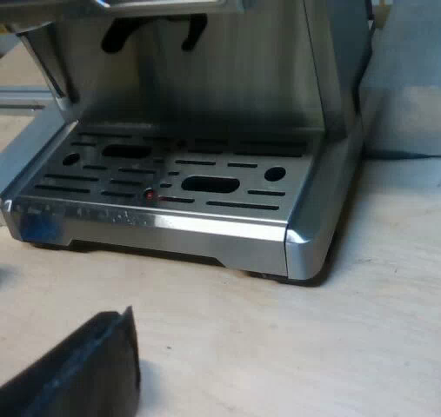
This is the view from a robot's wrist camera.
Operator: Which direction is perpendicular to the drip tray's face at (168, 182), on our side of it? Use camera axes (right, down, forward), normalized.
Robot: x=-0.30, y=-0.68, z=-0.67
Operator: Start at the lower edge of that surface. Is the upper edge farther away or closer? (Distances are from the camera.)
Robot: Farther away
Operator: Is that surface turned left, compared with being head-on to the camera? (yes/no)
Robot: Yes
